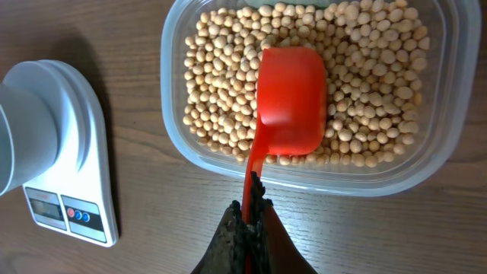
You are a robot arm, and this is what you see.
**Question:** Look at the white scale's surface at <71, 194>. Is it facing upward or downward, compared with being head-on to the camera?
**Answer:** Down.

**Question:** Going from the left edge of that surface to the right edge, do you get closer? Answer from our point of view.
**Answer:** Yes.

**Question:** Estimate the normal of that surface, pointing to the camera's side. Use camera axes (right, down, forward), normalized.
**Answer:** (-0.36, 0.29, -0.89)

